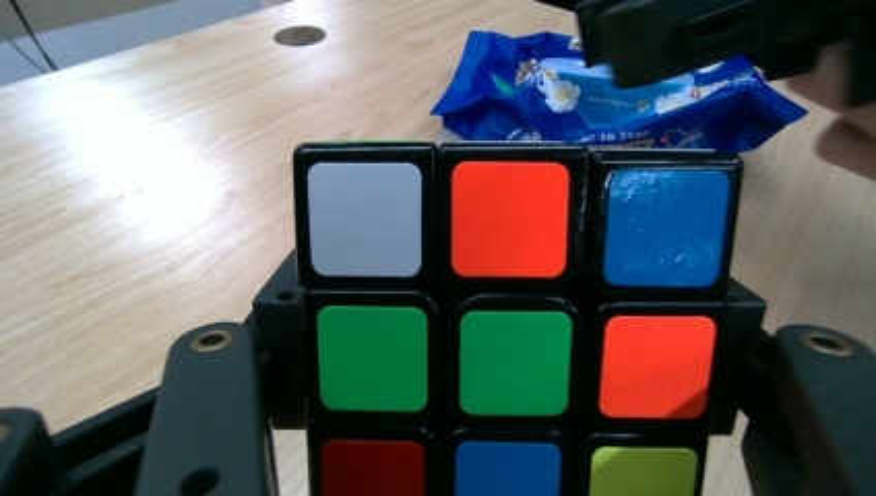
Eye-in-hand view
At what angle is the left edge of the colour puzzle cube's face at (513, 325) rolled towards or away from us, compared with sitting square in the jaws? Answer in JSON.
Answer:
{"direction": "away", "degrees": 3}
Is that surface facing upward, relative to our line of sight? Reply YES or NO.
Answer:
NO
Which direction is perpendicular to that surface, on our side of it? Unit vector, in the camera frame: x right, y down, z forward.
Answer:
[-0.06, 0.13, -0.99]
